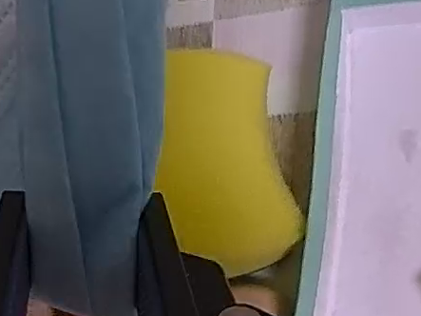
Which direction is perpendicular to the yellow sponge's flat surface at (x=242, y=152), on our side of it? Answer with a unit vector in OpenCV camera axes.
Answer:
(0.27, -0.44, -0.86)
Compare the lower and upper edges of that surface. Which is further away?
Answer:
the upper edge
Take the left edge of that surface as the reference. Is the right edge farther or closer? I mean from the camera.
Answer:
farther
